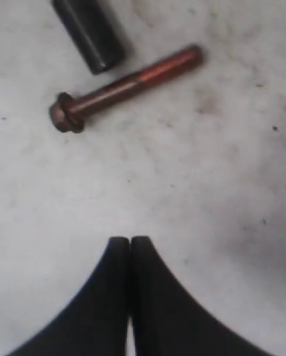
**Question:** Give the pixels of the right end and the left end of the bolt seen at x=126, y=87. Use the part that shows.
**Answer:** x=202, y=52 and x=52, y=121

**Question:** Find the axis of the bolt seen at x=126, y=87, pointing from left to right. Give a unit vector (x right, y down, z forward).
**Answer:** x=0.89, y=-0.32, z=-0.32

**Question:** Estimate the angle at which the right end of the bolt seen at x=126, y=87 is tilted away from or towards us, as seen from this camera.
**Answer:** Towards by 17°

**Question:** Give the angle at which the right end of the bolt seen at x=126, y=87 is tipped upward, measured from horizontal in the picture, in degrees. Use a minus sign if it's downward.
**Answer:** 25

